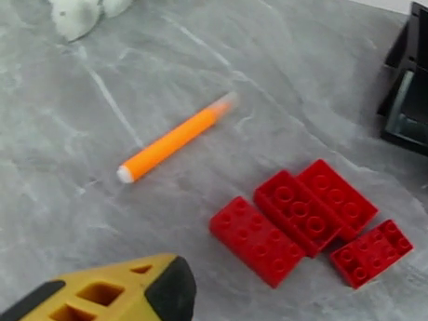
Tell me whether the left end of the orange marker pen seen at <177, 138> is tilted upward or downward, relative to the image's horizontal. Down
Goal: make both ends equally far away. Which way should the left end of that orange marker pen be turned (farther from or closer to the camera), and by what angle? Turn it farther from the camera by 26 degrees
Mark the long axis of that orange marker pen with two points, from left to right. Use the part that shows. <119, 180> and <237, 97>
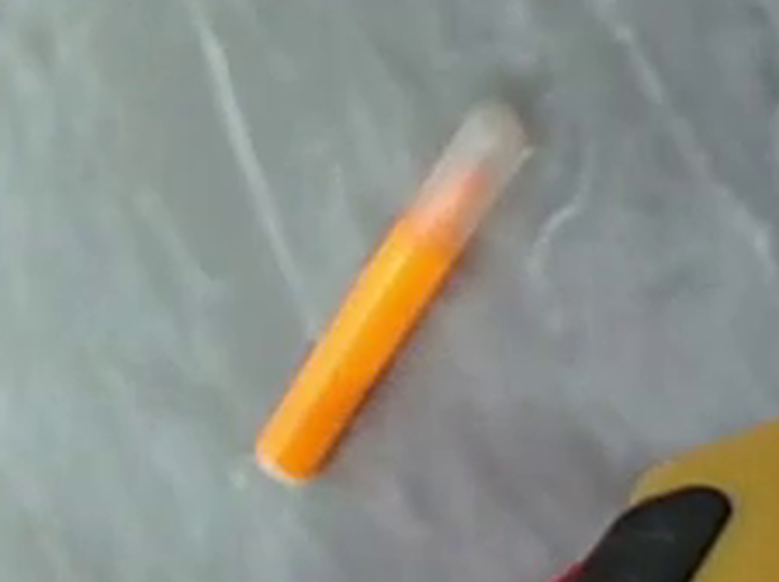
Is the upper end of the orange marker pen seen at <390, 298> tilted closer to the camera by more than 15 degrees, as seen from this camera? Yes
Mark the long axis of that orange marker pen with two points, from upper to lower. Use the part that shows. <513, 114> and <278, 479>
